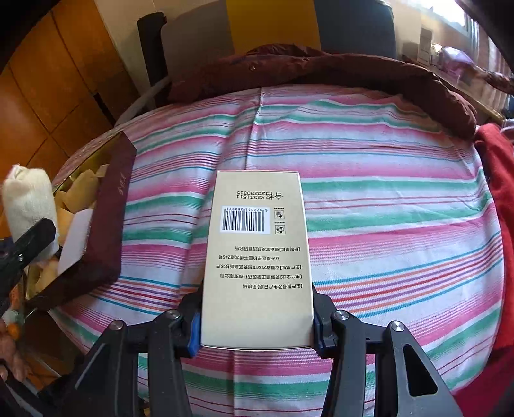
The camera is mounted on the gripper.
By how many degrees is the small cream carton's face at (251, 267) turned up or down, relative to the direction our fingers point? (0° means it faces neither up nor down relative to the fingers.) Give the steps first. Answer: Normal (right, down, forward): x=0.01, y=-0.54, z=-0.84
Fingers: x=-0.01, y=-0.18, z=0.98
Result: up by 43°
